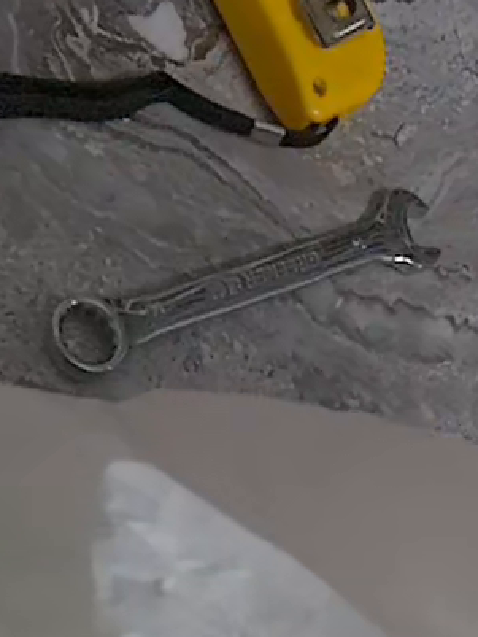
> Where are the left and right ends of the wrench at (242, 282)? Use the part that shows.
(54, 345) and (432, 218)
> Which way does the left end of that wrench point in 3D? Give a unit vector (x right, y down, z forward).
x=-0.72, y=0.24, z=-0.65
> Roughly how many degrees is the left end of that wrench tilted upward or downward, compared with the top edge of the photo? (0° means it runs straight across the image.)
18° downward.
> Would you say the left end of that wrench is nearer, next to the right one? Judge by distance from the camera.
Yes.
